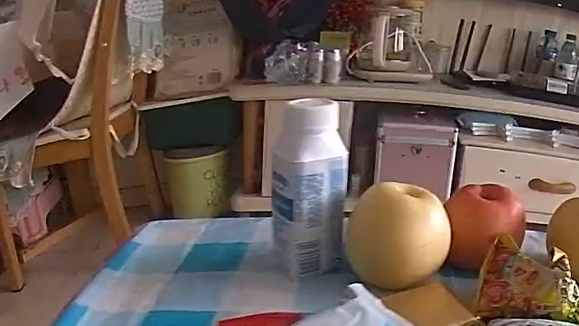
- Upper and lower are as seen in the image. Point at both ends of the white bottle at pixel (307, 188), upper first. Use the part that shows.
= (307, 99) and (310, 277)
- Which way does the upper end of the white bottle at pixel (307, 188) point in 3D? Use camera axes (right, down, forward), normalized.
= [-0.05, -0.97, -0.22]
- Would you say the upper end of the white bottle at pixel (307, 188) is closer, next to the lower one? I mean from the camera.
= yes
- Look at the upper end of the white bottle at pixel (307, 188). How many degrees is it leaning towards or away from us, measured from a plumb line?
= 4° away
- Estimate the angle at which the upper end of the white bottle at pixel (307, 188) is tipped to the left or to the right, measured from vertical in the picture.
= 1° left
